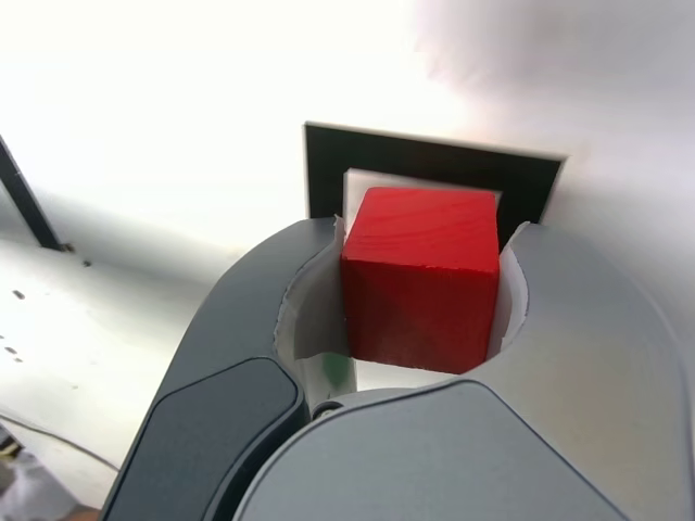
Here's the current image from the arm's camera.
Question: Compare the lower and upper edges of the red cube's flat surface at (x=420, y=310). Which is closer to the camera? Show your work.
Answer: Normal (right, down, forward): [-0.25, 0.55, -0.80]
Result: upper

